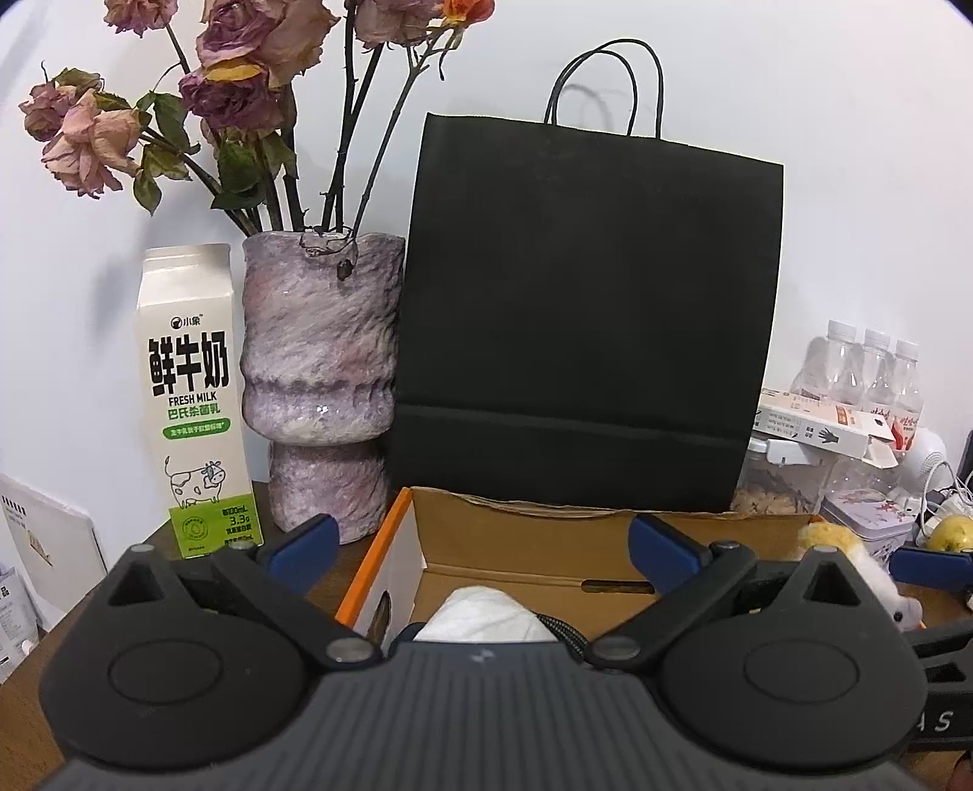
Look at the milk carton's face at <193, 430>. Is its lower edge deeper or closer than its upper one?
Deeper.
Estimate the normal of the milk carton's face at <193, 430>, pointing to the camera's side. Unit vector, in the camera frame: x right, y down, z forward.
[0.56, 0.25, -0.79]
